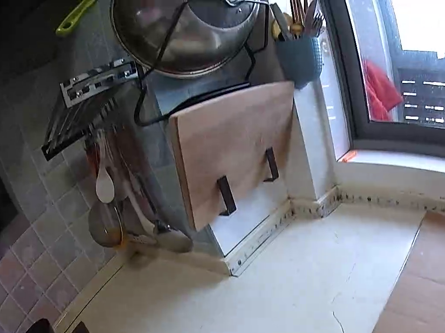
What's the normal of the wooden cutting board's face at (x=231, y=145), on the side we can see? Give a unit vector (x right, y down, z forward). (0.73, 0.26, -0.63)
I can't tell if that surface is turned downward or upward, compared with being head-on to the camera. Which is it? down
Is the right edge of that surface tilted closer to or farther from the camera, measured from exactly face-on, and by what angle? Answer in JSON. {"direction": "farther", "degrees": 50}
